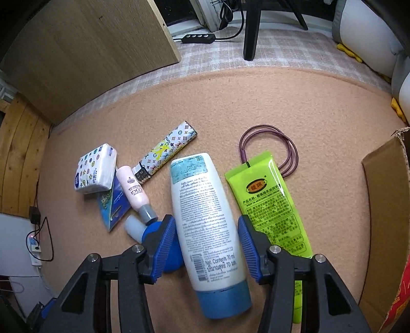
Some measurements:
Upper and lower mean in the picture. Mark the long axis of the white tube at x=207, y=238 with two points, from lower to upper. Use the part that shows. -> x=228, y=317 and x=189, y=155
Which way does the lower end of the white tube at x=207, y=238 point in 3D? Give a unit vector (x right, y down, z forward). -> [0.22, 0.89, -0.41]
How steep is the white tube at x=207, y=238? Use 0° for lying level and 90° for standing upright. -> 3 deg
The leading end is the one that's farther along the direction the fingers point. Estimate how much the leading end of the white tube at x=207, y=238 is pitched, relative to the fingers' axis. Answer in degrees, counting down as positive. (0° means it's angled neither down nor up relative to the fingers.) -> -55
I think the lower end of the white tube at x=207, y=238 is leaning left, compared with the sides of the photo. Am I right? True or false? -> false
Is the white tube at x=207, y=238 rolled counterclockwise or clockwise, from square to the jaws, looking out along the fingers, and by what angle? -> 16 deg counterclockwise
